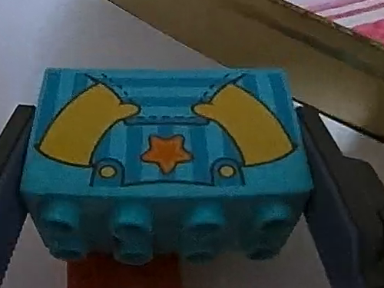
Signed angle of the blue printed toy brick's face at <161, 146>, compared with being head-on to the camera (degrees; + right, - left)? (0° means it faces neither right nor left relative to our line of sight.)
1

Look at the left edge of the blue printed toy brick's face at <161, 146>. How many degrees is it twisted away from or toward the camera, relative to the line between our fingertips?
toward by 1 deg

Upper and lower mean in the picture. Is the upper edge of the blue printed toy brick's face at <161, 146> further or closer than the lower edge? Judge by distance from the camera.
further

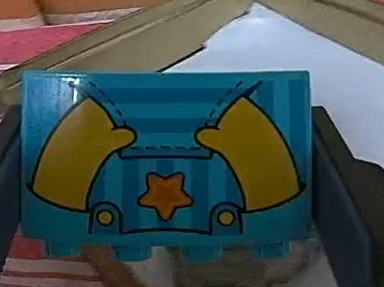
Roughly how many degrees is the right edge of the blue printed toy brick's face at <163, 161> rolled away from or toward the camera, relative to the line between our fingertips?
away by 1 deg

